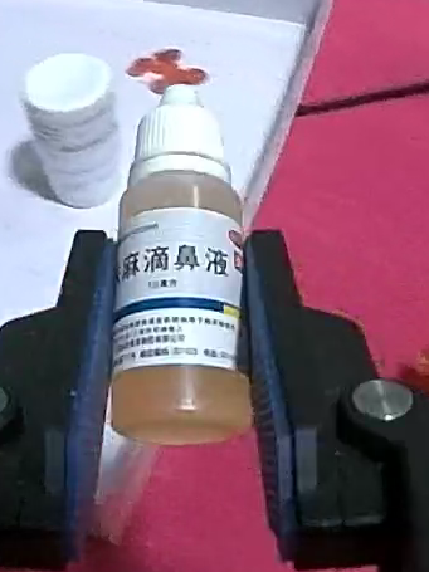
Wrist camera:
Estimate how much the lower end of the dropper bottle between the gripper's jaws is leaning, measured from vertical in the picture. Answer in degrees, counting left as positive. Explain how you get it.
Ends: lower <176, 444>; upper <178, 86>
Result: 0
